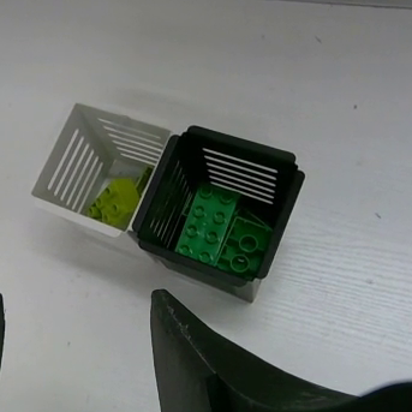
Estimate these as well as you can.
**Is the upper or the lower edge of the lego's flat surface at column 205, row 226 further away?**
upper

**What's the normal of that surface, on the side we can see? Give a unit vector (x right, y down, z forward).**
[-0.09, -0.30, -0.95]

